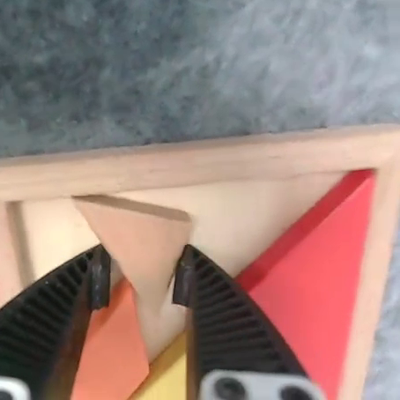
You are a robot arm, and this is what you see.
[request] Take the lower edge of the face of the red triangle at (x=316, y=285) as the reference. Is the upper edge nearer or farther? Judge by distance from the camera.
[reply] Nearer
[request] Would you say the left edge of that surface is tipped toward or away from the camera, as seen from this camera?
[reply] Toward
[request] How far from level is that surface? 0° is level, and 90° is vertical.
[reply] 4°
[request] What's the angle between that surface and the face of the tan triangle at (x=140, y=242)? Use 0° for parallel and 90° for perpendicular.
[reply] 2°
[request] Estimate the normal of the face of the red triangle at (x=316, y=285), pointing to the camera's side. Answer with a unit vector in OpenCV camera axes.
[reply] [0.30, 0.39, -0.87]
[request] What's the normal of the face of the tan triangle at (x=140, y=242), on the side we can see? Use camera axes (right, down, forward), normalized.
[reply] [0.32, 0.36, -0.88]
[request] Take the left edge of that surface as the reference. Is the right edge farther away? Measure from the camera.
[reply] Yes
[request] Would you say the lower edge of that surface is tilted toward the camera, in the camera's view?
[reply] No
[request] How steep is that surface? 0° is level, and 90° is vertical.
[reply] 6°
